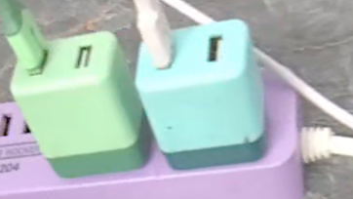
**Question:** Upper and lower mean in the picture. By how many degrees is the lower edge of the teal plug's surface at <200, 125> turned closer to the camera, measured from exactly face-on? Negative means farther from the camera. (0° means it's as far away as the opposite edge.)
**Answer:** -47

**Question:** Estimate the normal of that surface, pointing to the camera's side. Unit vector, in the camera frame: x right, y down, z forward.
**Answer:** x=-0.09, y=0.71, z=-0.70

